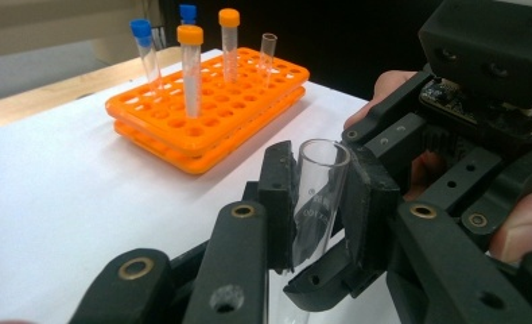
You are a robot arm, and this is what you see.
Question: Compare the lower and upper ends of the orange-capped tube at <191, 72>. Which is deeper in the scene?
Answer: Lower

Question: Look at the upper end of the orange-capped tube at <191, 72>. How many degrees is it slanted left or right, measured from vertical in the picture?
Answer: 3 degrees left

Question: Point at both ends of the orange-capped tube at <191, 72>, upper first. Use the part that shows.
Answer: <189, 25> and <193, 116>

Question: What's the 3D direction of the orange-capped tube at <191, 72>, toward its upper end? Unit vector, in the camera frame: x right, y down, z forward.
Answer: [0.10, -0.80, -0.60]

